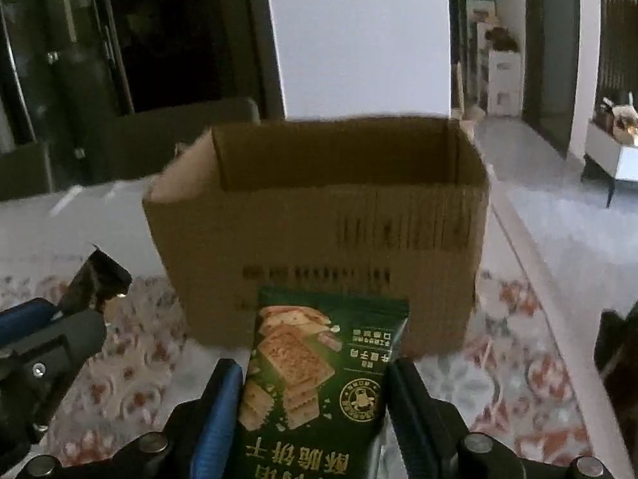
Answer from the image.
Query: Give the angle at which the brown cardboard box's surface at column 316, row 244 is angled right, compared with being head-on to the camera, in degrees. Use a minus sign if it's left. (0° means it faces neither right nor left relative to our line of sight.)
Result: -11
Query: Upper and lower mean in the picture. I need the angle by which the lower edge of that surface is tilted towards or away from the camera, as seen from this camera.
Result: 37 degrees away
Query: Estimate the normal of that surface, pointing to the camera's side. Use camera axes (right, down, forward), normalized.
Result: [-0.14, 0.58, -0.80]
